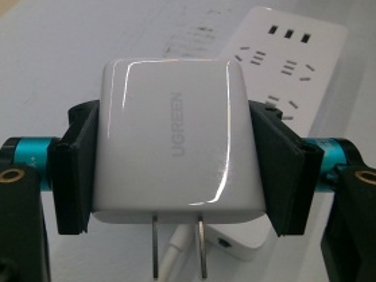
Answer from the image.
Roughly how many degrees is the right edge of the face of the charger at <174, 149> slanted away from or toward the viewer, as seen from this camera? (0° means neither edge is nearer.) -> away by 3 degrees
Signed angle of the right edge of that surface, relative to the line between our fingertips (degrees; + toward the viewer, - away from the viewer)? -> 2
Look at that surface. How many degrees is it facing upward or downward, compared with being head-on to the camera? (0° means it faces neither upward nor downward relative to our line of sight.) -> up by 17 degrees
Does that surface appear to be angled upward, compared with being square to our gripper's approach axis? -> yes
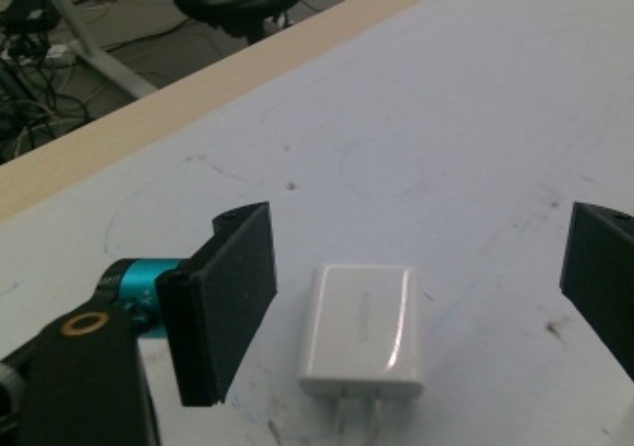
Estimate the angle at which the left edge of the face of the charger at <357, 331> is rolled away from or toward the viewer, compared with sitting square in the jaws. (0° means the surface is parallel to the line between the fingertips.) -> toward by 1 degree
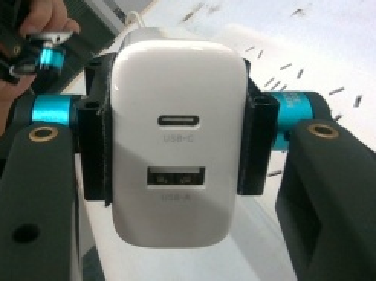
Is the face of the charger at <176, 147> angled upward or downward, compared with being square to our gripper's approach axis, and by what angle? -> up by 4 degrees
